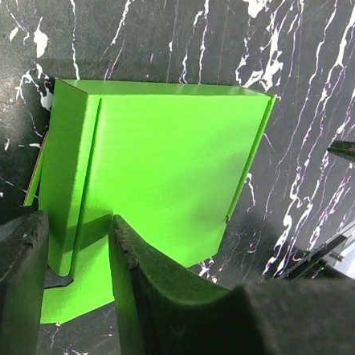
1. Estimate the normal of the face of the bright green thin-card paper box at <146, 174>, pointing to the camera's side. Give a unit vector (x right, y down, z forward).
[0.73, 0.41, -0.55]
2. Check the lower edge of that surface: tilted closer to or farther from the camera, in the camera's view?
Farther from the camera
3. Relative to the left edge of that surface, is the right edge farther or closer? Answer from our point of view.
Farther
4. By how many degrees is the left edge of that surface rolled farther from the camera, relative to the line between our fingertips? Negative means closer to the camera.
-34
